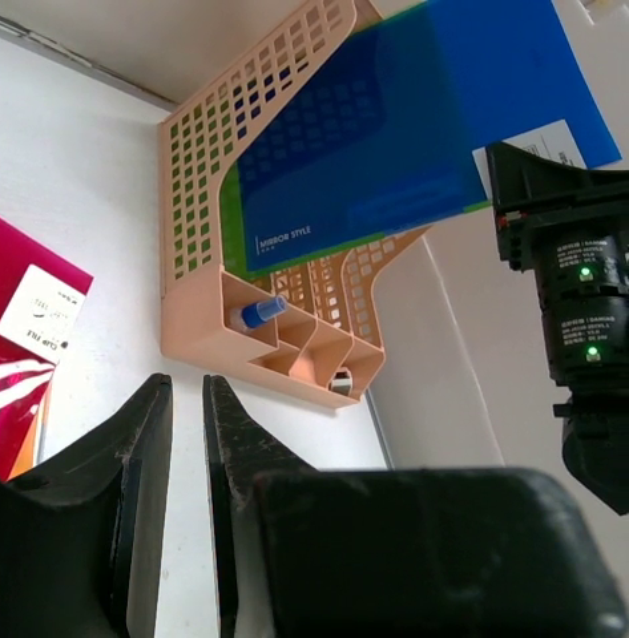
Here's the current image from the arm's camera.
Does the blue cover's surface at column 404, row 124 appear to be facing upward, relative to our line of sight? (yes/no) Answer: Yes.
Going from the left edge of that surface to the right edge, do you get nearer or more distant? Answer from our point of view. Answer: Nearer.
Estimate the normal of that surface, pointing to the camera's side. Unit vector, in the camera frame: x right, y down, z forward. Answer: (-0.34, -0.28, -0.90)
